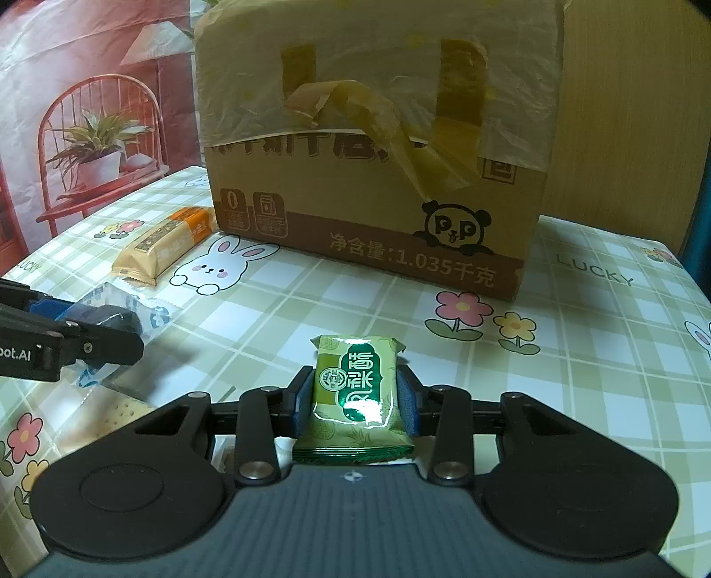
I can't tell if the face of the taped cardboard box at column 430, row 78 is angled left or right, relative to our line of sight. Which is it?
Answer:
left
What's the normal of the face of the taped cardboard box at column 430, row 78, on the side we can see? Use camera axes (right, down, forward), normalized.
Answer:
(-0.43, 0.53, -0.73)
